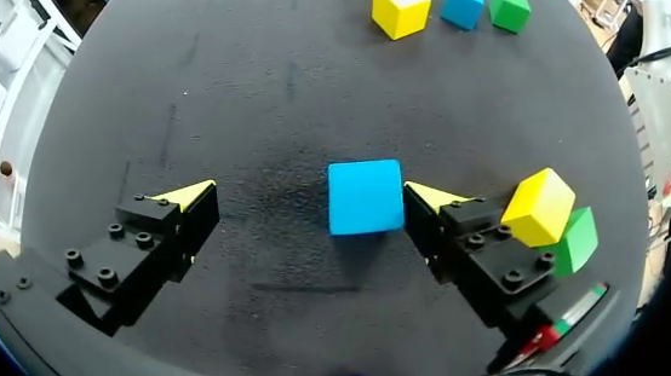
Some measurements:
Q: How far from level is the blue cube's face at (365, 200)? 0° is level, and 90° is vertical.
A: 1°
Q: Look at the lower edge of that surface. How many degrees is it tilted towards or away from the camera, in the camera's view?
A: 7° towards the camera
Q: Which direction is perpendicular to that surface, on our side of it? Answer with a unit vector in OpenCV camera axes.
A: x=-0.01, y=-0.18, z=-0.98
